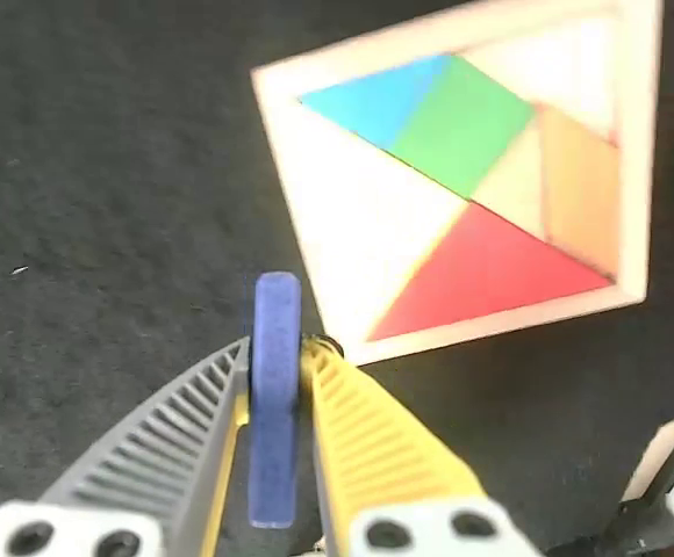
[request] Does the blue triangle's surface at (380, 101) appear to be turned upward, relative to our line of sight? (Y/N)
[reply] N
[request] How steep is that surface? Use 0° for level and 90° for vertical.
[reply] 2°.
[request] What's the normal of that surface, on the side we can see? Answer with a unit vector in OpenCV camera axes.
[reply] [0.04, 0.49, -0.87]
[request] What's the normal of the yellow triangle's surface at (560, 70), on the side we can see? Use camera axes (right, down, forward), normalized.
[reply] [0.05, 0.51, -0.86]
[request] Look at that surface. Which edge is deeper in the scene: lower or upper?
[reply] Lower.
